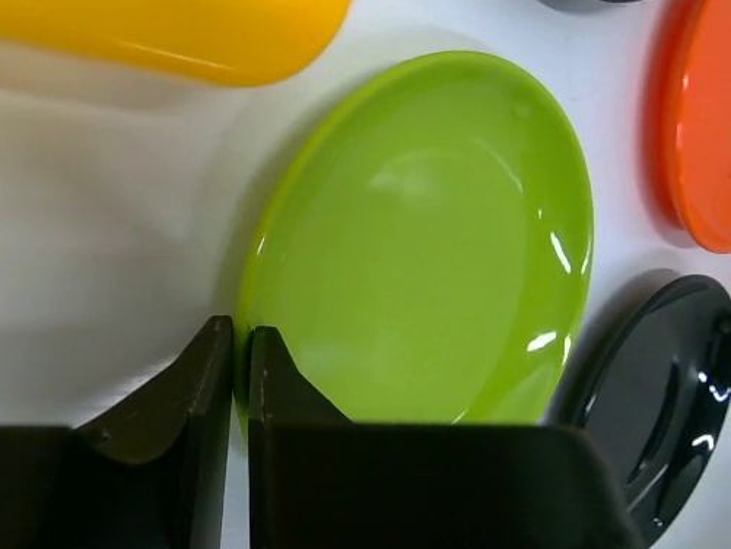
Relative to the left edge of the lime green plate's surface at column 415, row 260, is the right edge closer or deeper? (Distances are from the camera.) deeper
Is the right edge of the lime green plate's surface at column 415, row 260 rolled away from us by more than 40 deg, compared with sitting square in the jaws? no
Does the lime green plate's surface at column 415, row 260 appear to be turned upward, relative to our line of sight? no
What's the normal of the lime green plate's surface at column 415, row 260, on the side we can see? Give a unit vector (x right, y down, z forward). (0.62, 0.25, -0.74)
